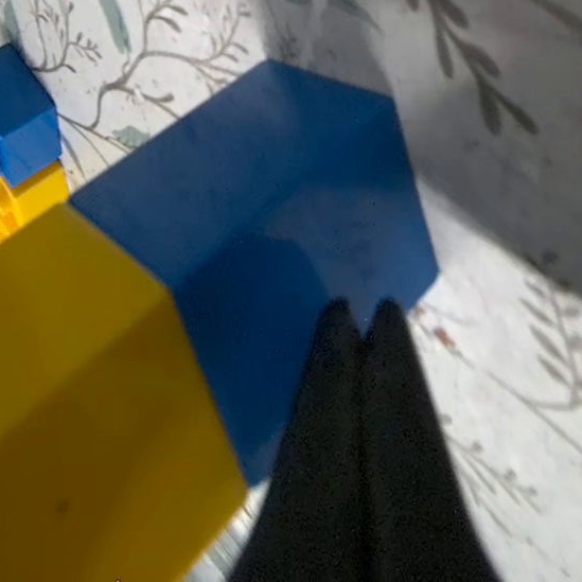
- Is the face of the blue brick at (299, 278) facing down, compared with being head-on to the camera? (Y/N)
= Y
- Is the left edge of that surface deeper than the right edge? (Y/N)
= N
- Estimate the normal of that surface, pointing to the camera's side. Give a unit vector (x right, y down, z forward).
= [0.57, 0.41, -0.71]
